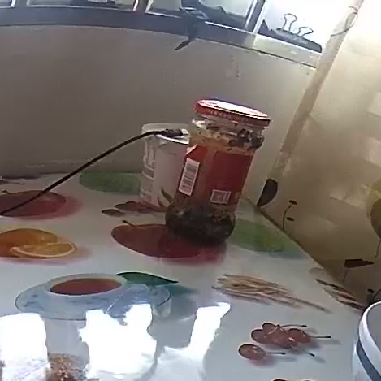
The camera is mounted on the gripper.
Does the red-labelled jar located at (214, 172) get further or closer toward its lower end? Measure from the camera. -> further
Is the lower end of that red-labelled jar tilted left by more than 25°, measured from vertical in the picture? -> no
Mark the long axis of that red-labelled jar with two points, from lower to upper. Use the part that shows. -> (195, 243) and (234, 104)
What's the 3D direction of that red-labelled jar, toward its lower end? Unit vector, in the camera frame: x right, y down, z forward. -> x=-0.20, y=0.94, z=0.27
